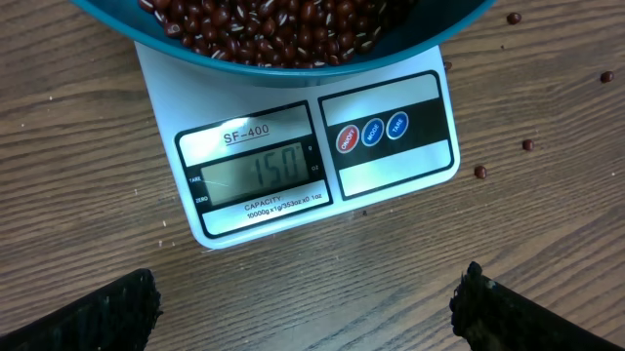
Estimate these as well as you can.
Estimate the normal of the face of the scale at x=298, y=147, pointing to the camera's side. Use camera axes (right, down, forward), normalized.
x=0.15, y=0.10, z=-0.98
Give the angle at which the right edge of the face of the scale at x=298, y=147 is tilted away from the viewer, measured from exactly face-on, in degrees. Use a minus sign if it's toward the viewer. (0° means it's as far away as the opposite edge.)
6
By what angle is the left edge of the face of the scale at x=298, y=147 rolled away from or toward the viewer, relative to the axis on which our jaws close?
9 degrees toward
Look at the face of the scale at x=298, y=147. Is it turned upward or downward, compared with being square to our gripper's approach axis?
Up
